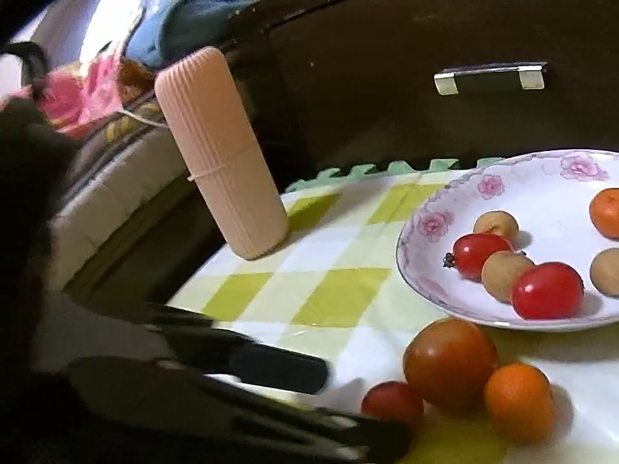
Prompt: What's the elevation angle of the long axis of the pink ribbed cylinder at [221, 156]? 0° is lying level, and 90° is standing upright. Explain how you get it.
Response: Ends: upper [179, 60]; lower [270, 253]
Axis, lower to upper (right, down, forward): [-0.40, -0.81, -0.42]
Up: [-0.45, -0.79, -0.41]
Result: 87 degrees

